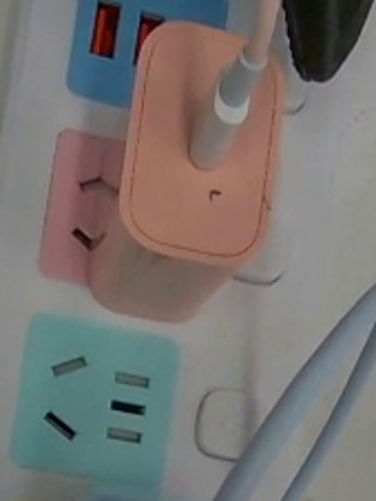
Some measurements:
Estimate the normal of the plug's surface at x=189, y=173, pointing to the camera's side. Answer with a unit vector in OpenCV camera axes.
[0.23, -0.30, -0.93]
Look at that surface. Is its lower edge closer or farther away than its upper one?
Closer.
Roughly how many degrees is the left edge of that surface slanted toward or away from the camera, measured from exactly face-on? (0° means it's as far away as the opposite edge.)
14° toward.
